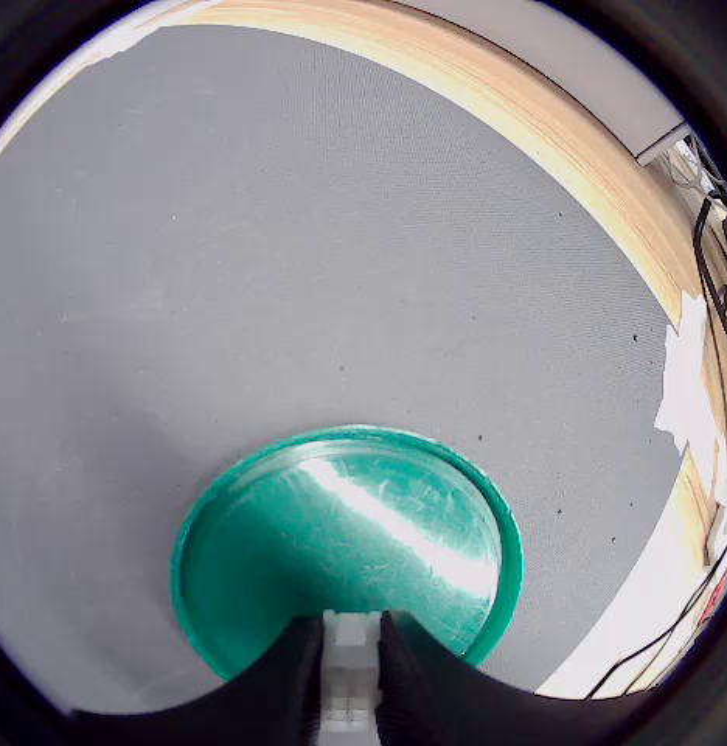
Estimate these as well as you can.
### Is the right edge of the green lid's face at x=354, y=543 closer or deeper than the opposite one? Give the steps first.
Normal (right, down, forward): x=0.16, y=-0.13, z=-0.98
Result: Deeper

